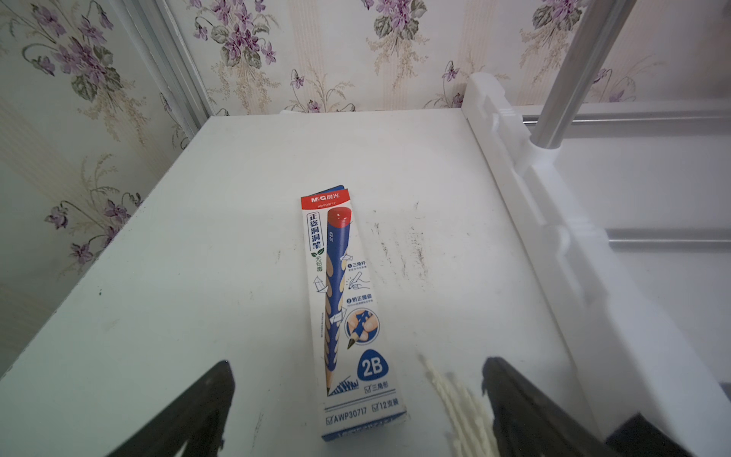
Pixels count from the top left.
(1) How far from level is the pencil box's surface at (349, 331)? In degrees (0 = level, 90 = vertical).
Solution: 1°
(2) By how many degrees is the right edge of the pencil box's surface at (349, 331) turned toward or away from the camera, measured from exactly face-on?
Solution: toward the camera by 6°
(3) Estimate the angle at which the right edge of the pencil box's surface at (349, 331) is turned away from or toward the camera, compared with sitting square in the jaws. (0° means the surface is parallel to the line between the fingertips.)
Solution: toward the camera by 3°
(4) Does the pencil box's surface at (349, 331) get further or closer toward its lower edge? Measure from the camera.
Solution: closer
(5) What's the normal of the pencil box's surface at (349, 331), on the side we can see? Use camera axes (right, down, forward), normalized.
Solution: [-0.04, -0.65, -0.76]
